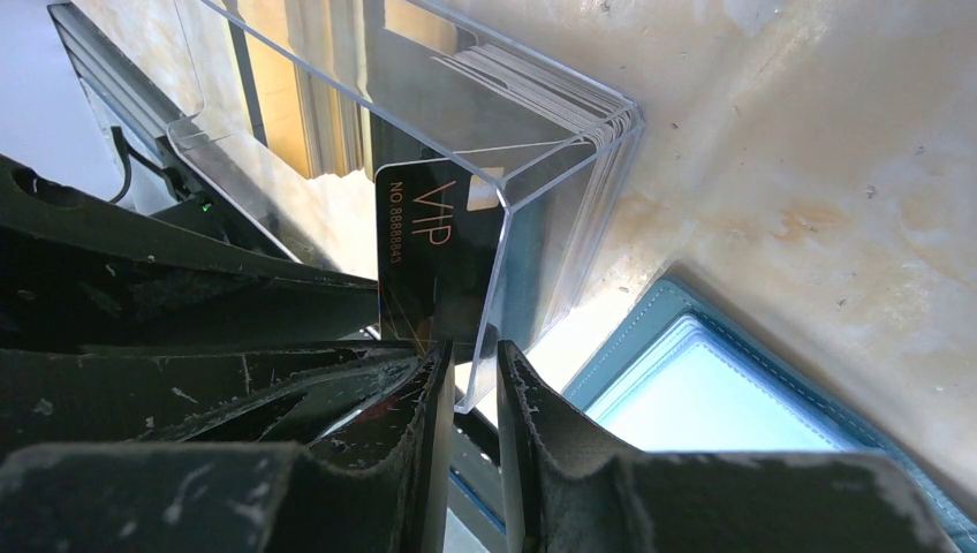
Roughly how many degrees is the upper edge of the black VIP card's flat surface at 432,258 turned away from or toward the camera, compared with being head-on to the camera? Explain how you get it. Normal (right, down, forward): (-0.07, 0.46, -0.89)
Result: toward the camera by 26°
